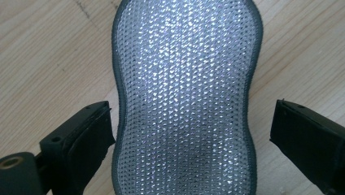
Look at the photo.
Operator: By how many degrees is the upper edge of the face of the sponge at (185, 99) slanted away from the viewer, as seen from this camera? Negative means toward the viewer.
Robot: -2
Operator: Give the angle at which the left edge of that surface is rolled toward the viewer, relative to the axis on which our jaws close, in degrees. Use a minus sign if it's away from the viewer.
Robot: -2
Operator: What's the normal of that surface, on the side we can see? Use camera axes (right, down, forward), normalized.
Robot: (-0.03, 0.03, -1.00)
